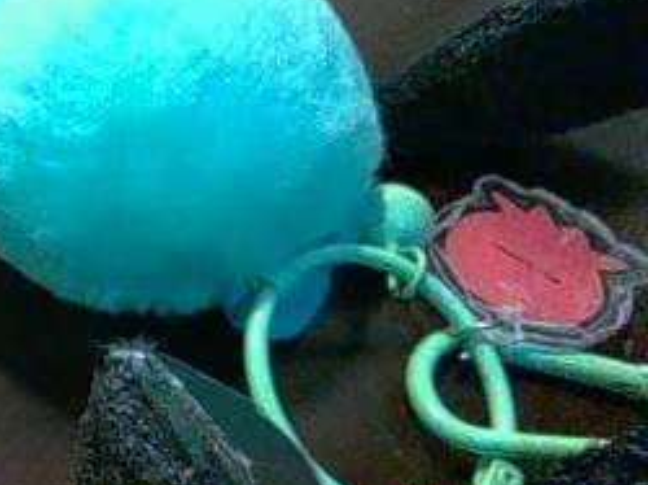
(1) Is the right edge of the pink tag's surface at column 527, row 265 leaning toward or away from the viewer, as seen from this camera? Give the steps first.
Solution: Normal (right, down, forward): (0.32, -0.60, -0.73)
Result: Away from the viewer
